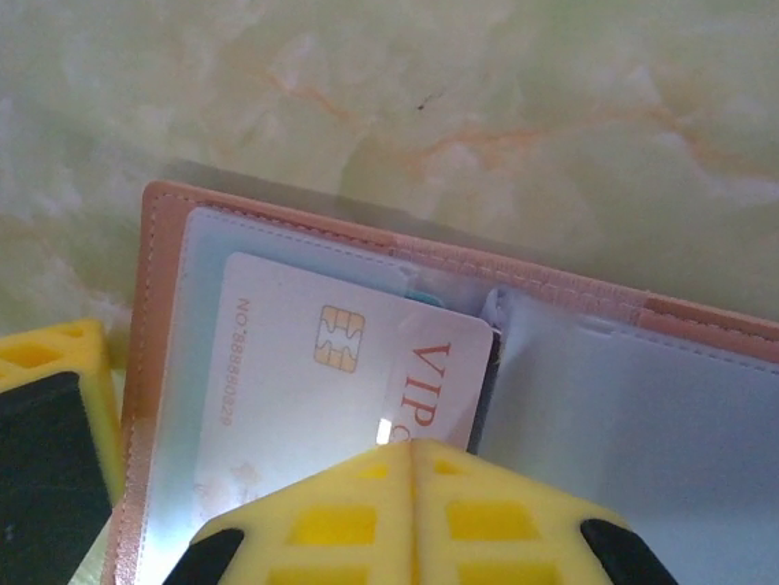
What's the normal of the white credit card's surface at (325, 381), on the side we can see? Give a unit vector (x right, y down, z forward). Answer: [-0.36, 0.14, -0.92]
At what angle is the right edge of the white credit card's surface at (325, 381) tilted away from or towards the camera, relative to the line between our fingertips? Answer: Towards by 19°.
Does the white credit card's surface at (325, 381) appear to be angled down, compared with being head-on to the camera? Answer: Yes.
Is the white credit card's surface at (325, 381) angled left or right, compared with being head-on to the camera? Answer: Left.
